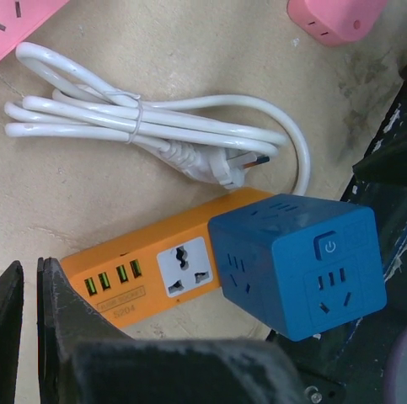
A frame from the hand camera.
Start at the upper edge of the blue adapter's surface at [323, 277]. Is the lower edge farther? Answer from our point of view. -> yes
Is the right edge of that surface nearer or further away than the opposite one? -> further away
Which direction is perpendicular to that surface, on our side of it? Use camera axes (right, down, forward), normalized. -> (0.48, 0.14, -0.86)
